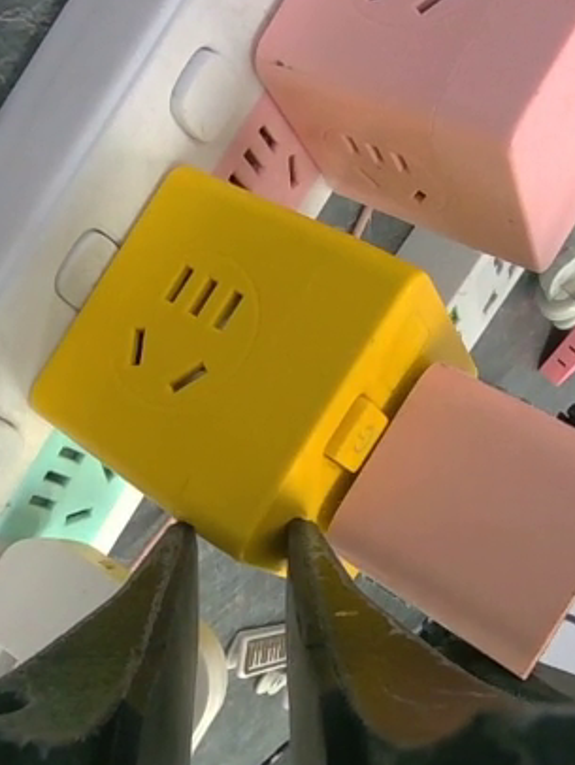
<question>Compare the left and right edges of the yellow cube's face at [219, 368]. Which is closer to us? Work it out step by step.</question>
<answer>Normal (right, down, forward): [-0.35, -0.28, -0.89]
Result: the right edge</answer>
